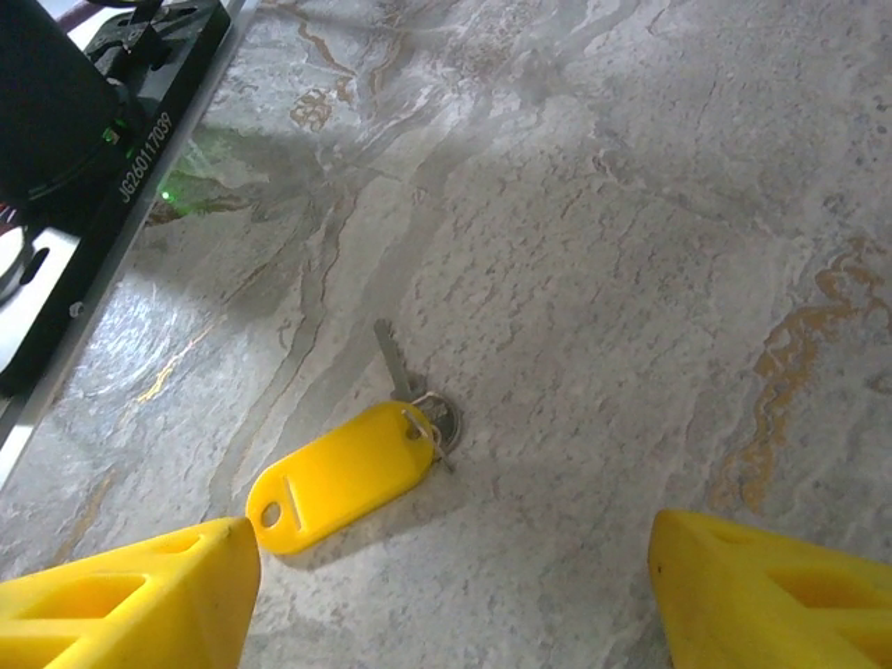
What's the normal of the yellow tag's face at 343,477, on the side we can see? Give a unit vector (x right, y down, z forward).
x=-0.27, y=-0.46, z=-0.85
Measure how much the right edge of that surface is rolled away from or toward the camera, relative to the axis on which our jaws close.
15° toward
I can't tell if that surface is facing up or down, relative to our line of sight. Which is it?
up
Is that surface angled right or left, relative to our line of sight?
left
